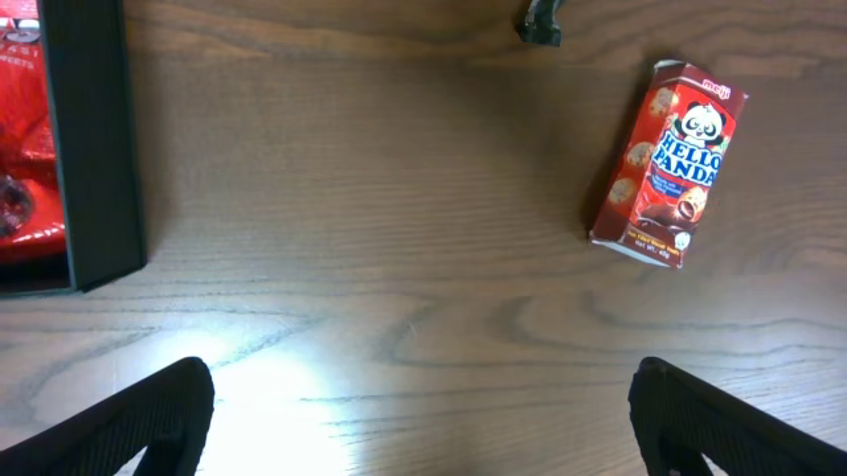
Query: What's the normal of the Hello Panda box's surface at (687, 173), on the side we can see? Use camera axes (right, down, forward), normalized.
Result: (0.00, 0.03, -1.00)
